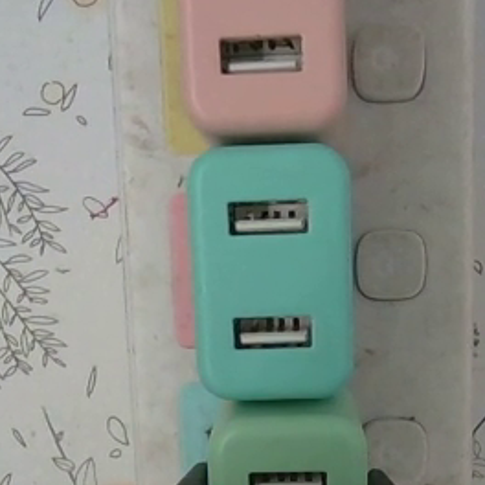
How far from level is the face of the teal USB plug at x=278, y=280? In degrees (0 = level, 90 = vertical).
1 degree

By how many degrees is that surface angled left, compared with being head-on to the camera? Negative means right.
4

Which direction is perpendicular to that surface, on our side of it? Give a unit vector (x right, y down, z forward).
[-0.13, -0.01, -0.99]

